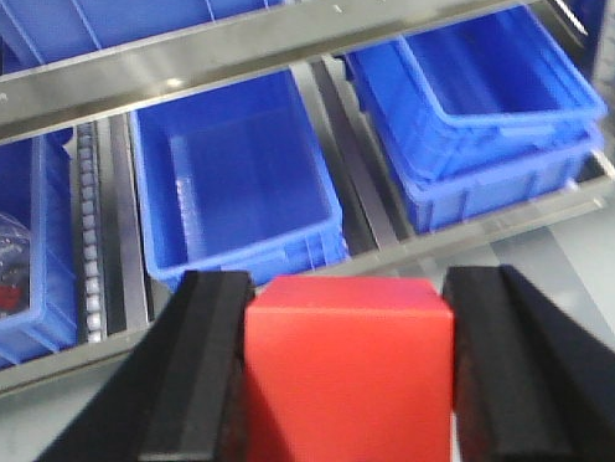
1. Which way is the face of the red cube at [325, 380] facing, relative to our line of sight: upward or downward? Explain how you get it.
Normal (right, down, forward): x=-0.10, y=0.30, z=-0.95
Result: down
